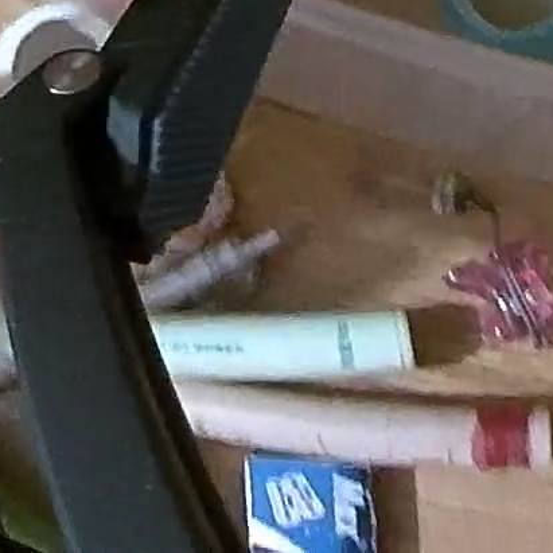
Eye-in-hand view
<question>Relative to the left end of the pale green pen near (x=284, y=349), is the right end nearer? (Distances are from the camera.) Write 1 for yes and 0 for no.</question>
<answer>1</answer>
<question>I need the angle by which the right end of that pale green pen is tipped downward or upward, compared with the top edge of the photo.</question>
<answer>upward by 1 degree</answer>
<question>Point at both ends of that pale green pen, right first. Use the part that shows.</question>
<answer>(x=413, y=343) and (x=155, y=346)</answer>
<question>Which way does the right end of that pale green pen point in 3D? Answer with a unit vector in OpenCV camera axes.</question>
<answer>[0.99, -0.06, -0.15]</answer>
